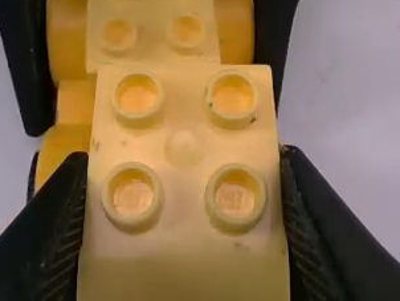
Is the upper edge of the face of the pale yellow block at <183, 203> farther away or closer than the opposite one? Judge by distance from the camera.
Farther away
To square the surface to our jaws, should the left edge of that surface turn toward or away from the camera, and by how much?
Turn it away from the camera by 2°
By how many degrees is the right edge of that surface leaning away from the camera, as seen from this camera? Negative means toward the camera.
2
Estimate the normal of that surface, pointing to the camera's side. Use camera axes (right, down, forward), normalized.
[0.06, -0.28, -0.96]
